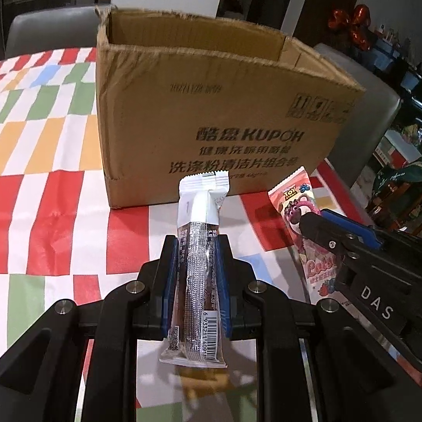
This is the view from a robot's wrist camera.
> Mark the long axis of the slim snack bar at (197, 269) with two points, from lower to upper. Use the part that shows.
(195, 367) and (199, 170)
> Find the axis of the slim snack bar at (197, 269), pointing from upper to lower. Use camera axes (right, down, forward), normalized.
x=0.01, y=0.93, z=-0.38
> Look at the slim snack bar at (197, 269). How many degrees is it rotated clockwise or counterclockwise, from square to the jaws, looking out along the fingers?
2 degrees clockwise
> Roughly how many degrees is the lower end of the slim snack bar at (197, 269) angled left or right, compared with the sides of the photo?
1 degree left
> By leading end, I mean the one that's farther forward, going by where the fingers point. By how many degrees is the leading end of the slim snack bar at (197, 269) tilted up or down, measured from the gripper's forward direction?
46 degrees up
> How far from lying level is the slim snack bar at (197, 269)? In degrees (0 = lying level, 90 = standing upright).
13 degrees
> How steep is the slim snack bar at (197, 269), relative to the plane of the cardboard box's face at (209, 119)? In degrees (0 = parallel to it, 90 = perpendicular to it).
72 degrees
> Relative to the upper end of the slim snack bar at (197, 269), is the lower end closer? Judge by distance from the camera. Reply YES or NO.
YES
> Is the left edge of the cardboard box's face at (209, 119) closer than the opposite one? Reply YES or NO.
YES
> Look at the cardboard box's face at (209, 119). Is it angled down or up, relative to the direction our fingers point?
down
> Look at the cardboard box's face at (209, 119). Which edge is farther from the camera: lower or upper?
lower
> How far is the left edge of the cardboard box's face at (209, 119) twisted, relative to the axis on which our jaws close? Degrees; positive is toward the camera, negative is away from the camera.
15
